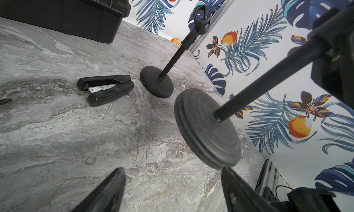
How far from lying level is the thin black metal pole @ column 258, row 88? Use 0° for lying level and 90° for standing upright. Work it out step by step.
Ends: right column 325, row 41; left column 216, row 118
Axis, left to right (right, down, forward): x=0.63, y=-0.57, z=-0.53
Up: x=0.59, y=-0.56, z=-0.58
Result: 86 degrees
